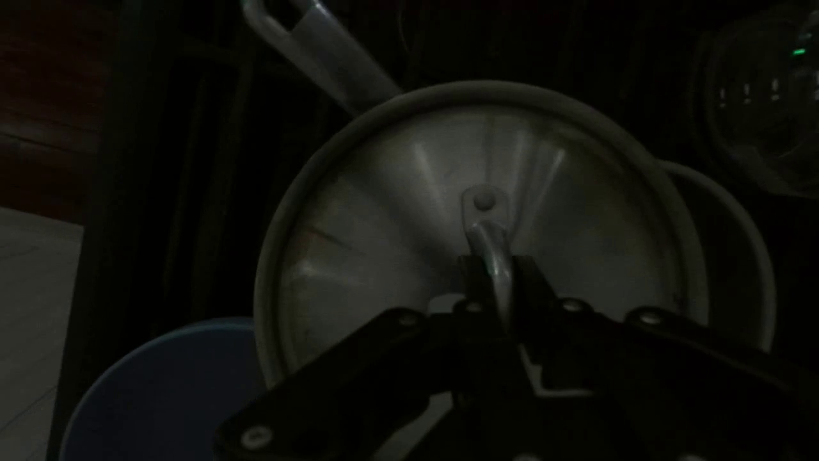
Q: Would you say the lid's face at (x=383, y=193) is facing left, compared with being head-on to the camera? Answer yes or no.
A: yes
